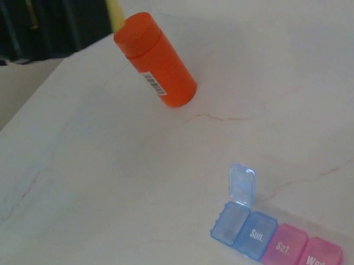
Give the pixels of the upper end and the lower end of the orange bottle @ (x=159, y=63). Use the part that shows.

(x=126, y=19) and (x=187, y=102)

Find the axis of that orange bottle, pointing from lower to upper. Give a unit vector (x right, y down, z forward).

(-0.51, -0.57, -0.64)

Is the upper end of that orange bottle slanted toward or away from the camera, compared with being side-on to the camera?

toward the camera

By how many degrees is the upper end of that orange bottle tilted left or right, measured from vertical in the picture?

left by 37 degrees

